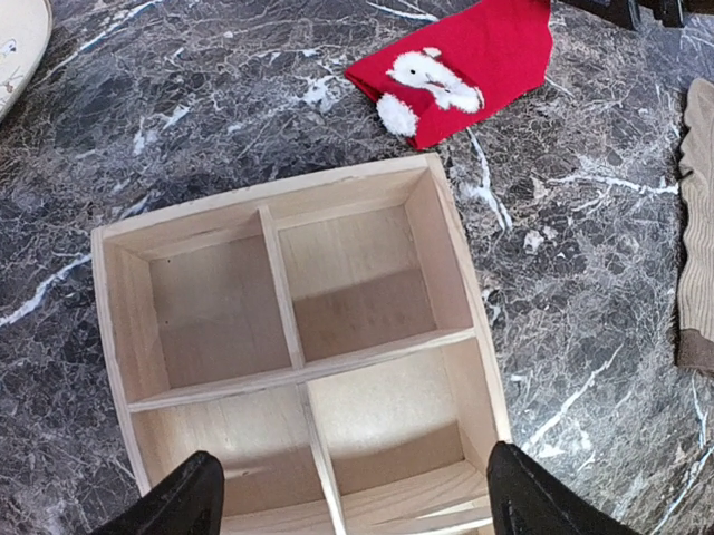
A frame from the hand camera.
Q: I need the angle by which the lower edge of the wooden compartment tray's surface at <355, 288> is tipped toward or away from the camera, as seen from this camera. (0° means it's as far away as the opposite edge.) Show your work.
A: Normal (right, down, forward): x=0.09, y=-0.17, z=-0.98
Result: Toward the camera by 7°
